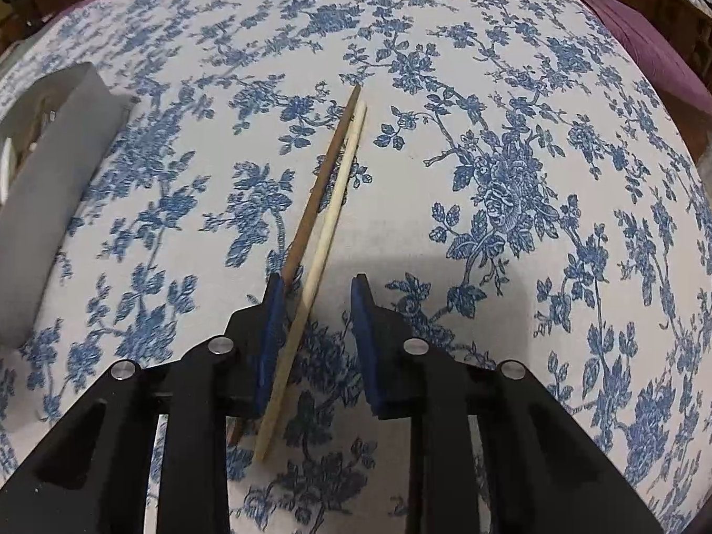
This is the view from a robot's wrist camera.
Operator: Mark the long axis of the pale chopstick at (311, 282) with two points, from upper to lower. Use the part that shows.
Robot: (365, 100) and (255, 460)
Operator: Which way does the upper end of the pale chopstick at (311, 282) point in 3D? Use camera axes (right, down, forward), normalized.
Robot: [0.23, -0.92, 0.32]
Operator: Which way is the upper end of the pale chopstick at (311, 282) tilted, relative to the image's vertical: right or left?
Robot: right
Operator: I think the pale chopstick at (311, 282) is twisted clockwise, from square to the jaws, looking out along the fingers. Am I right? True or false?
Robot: true
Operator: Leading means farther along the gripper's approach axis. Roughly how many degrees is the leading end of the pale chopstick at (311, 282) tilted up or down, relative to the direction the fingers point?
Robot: up by 47 degrees
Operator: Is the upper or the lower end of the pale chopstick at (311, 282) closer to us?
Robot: the lower end
